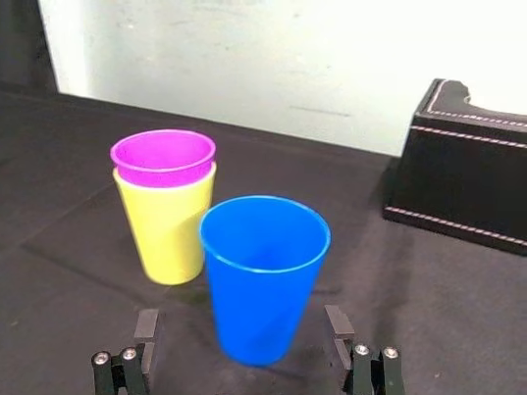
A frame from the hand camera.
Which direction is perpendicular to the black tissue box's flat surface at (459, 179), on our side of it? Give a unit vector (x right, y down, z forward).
(-0.43, 0.45, -0.78)
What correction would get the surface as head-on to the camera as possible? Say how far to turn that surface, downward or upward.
turn it 24 deg upward
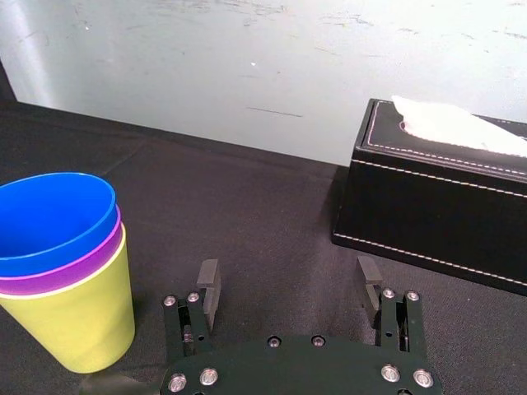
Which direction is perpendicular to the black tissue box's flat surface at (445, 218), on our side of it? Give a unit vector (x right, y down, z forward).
(-0.35, 0.54, -0.76)
